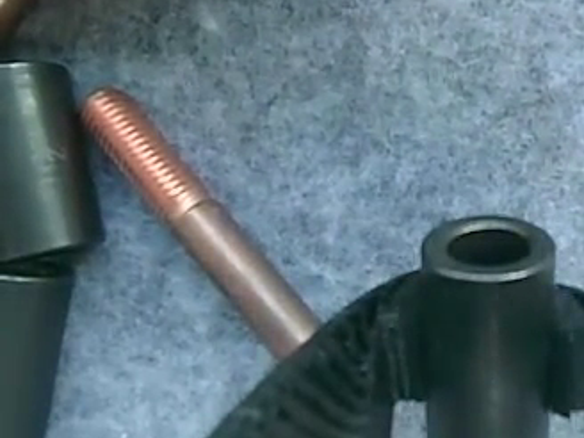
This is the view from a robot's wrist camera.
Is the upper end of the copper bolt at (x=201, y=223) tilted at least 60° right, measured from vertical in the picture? Nope
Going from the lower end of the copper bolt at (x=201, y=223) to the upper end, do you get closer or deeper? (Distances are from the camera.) Deeper
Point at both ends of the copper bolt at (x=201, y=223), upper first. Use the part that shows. (x=93, y=94) and (x=301, y=344)
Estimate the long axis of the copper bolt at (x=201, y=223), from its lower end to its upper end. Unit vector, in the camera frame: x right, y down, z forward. [-0.61, -0.76, 0.23]
